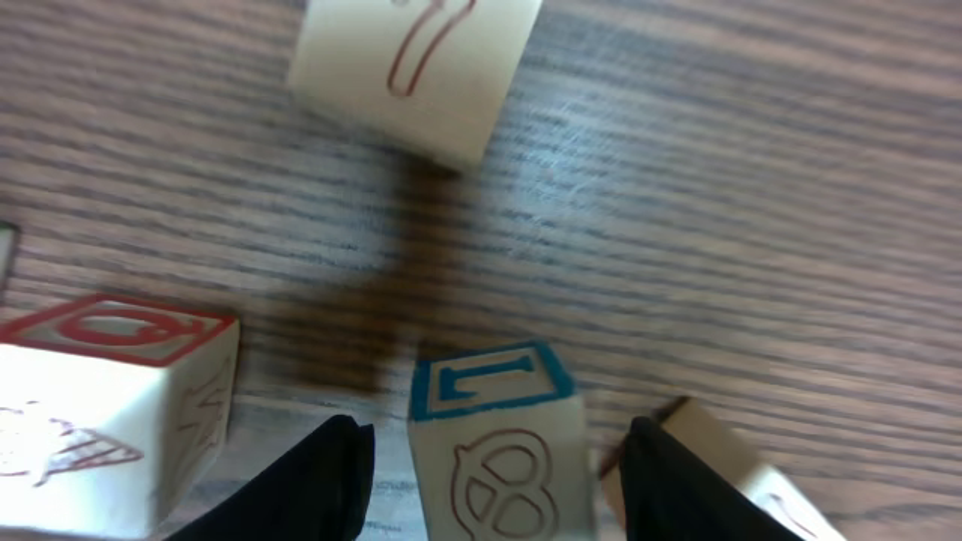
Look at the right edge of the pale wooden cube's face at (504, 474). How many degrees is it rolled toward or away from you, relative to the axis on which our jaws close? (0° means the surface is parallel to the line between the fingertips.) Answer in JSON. {"direction": "away", "degrees": 4}
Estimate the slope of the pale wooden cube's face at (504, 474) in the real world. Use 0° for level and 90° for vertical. 1 deg
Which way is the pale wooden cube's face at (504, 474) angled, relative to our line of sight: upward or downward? down
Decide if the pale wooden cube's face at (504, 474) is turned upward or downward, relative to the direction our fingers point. up
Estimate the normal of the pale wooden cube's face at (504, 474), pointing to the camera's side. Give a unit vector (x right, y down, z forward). [0.07, 0.14, -0.99]
